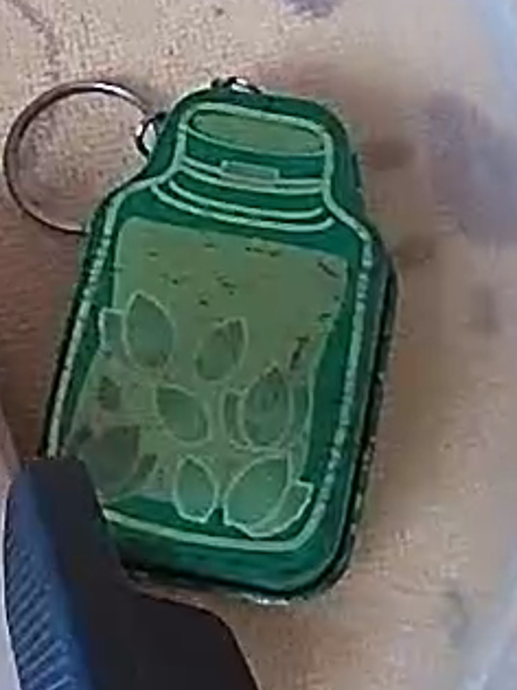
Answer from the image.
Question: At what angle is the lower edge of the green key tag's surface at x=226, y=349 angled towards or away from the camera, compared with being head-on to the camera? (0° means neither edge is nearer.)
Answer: Towards by 15°

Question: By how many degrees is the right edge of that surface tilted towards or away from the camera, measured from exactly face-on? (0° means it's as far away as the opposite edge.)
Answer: Towards by 2°

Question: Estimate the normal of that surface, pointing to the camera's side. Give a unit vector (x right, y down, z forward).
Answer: [-0.02, -0.26, -0.97]

